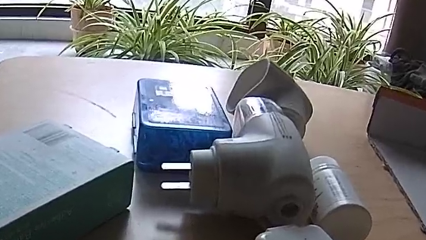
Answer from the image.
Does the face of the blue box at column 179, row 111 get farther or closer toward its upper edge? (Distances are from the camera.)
Farther.
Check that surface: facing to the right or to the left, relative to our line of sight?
To the right.
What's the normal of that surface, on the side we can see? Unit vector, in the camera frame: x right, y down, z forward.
[0.15, -0.91, -0.40]
